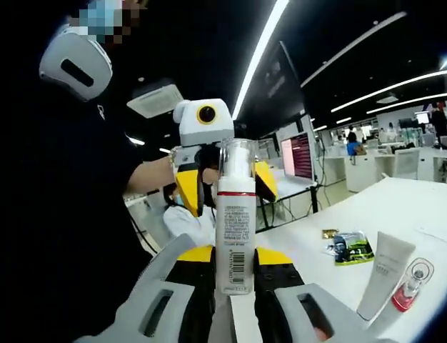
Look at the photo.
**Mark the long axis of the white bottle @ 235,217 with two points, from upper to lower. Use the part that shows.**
237,139 and 234,294

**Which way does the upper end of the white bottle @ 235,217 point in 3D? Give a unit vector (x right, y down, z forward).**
[0.04, -0.96, 0.28]

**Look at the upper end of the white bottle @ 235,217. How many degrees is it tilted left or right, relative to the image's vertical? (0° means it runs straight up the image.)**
right by 1°

